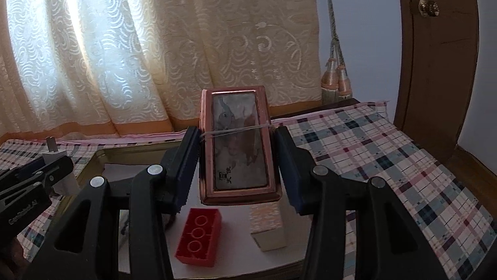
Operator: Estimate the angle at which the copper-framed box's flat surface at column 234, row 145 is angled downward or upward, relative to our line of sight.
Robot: 22 deg up.
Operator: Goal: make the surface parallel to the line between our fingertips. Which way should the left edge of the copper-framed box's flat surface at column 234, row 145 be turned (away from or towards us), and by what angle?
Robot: Turn it 2 deg towards us.
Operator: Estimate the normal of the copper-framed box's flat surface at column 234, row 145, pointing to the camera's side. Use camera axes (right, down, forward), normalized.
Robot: x=0.02, y=-0.40, z=-0.92
